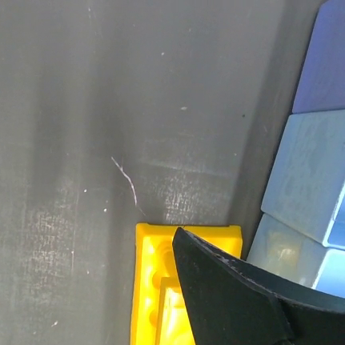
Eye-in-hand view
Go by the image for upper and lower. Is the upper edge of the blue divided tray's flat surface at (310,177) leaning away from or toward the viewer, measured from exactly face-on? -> Away from the viewer.
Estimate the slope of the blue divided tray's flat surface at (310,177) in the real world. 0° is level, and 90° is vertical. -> 88°.
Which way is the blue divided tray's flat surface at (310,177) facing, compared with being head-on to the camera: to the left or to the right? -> To the left.
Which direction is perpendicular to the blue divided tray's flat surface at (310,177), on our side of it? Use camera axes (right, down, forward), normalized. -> x=-0.95, y=-0.20, z=-0.23
